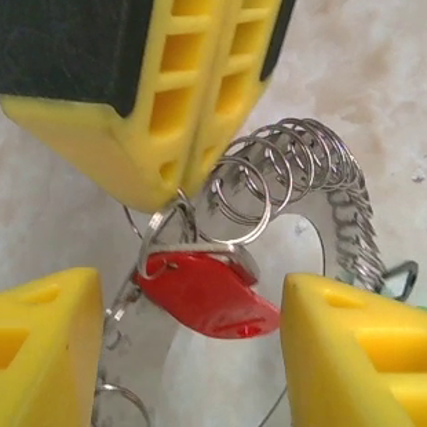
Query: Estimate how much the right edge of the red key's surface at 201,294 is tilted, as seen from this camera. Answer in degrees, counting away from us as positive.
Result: -4
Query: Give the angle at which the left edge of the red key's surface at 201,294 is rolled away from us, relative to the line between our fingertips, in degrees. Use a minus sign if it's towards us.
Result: 4
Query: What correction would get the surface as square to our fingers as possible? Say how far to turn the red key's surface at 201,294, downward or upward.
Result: 0°
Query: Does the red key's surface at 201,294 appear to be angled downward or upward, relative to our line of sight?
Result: Down
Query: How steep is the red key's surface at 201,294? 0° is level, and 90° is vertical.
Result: 62°
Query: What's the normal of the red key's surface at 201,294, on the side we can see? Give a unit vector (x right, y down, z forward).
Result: x=-0.03, y=0.61, z=-0.79
